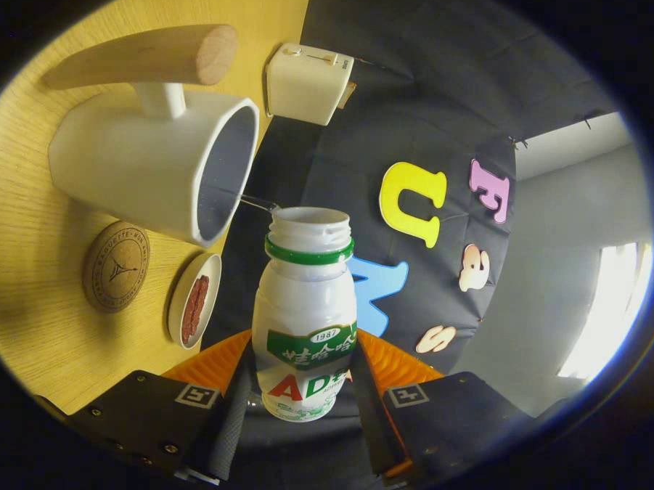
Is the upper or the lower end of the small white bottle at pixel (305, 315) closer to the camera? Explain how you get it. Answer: Ends: lower (296, 421); upper (313, 207)
Axis, upper to lower (right, down, forward): (-0.07, 0.99, 0.13)
Result: upper
